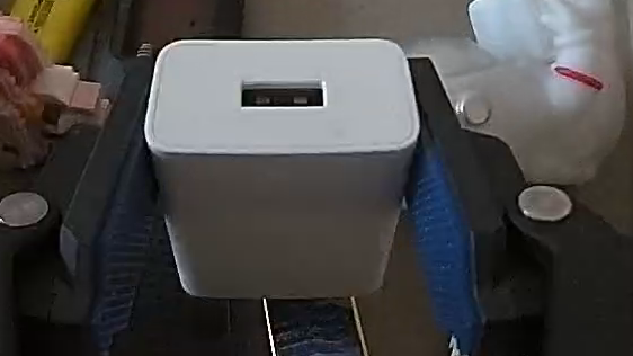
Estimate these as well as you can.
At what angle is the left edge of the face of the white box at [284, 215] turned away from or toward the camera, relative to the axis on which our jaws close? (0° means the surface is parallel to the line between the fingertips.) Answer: 0 deg
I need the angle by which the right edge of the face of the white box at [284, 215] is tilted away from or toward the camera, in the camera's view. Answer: 0 deg
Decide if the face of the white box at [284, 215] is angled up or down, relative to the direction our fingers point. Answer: down
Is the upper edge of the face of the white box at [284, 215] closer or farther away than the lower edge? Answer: closer
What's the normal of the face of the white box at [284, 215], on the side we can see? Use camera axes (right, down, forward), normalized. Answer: x=0.04, y=0.76, z=-0.65
